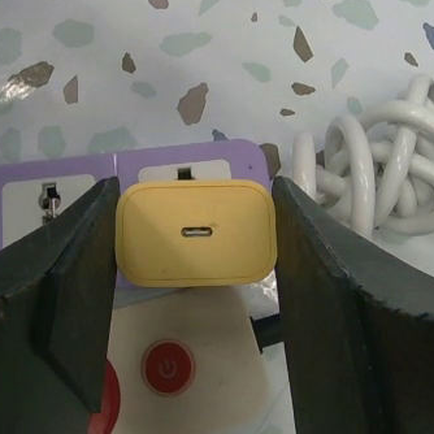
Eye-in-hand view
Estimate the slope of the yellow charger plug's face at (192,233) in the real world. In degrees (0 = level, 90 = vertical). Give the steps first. Normal (right, down, forward): (0.05, -0.15, -0.99)
Up: (0.06, -0.15, -0.99)
Result: 1 degree
